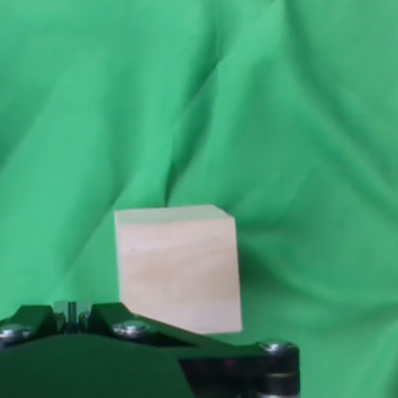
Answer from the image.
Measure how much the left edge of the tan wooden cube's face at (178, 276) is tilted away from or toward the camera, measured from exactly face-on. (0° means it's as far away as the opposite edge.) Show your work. Normal (right, down, forward): [0.16, 0.13, -0.98]
Result: Toward by 8 degrees
